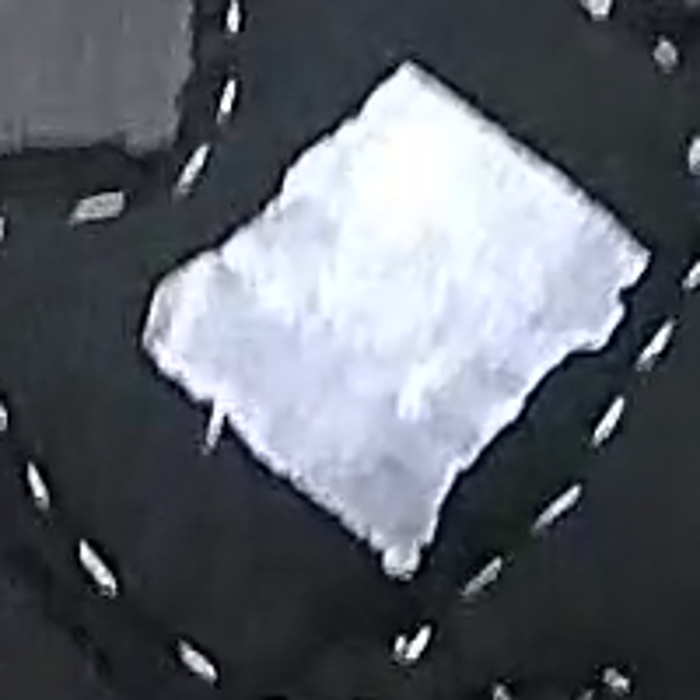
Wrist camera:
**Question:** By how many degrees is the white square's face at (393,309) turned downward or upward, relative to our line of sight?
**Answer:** down by 2°

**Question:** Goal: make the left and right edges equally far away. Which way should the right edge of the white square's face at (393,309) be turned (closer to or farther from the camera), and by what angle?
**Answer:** turn it farther from the camera by 3°

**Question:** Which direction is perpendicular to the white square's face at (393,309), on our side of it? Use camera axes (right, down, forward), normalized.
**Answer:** x=-0.07, y=0.05, z=-1.00

